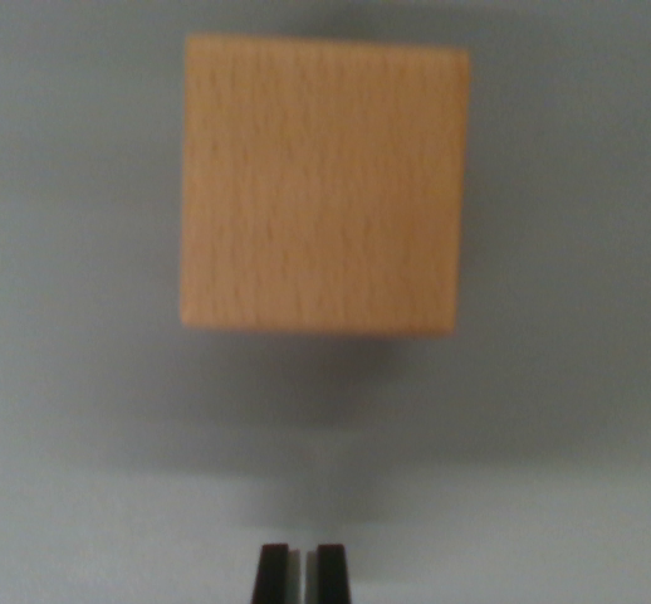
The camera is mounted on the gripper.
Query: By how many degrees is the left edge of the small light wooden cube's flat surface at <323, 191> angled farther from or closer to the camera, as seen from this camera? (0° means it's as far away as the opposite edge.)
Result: 3 deg closer to the camera
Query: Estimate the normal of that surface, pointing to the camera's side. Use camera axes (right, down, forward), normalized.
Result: [0.06, 0.06, -1.00]
